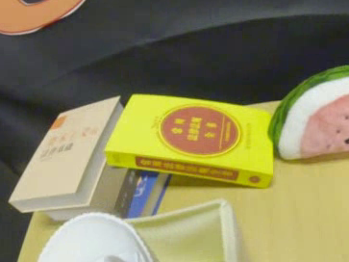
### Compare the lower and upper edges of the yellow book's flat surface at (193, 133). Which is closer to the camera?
Lower

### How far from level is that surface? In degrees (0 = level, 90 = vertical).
20 deg

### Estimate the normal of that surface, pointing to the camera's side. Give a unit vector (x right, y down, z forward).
x=0.00, y=-0.73, z=-0.68

